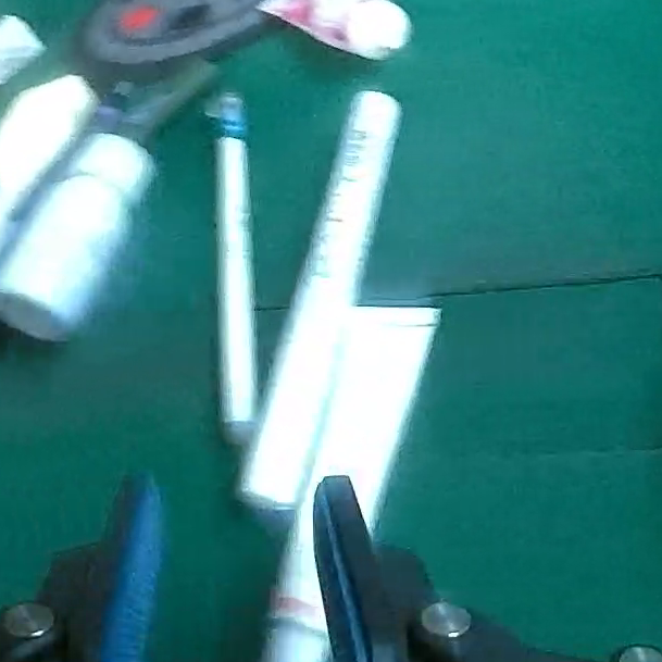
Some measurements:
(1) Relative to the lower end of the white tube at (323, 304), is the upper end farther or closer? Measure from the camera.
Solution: farther
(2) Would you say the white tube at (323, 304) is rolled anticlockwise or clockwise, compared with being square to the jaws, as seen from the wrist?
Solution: clockwise
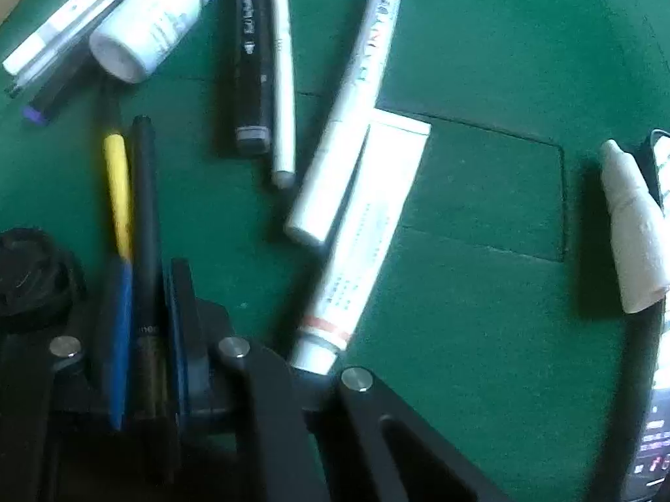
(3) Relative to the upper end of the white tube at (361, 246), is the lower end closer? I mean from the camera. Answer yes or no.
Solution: yes
